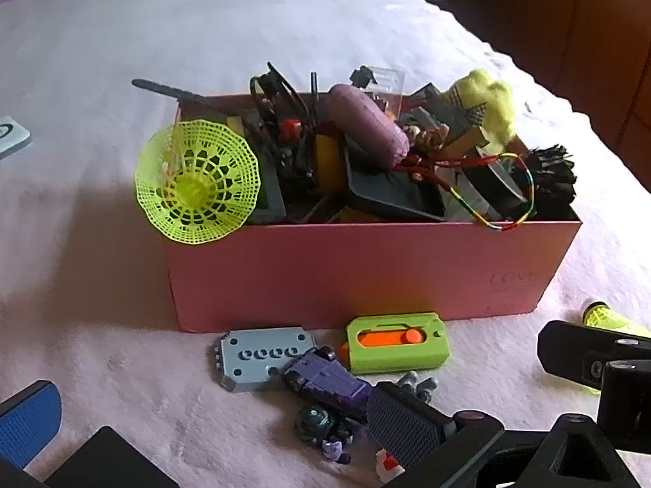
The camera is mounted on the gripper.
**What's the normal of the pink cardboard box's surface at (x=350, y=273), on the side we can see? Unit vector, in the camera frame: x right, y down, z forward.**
(0.15, 0.68, -0.72)

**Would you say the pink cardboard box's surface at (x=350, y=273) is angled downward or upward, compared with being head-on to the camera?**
Down

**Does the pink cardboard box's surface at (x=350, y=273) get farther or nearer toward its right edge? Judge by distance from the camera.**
Farther

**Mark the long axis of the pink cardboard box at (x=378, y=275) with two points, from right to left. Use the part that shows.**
(x=584, y=263) and (x=167, y=285)

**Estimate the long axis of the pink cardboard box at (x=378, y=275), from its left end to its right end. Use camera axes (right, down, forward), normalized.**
(0.98, -0.05, 0.17)

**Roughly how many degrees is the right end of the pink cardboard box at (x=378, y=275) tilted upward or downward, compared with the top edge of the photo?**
3° up

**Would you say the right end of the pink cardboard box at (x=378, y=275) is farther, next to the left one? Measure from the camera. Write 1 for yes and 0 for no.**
1

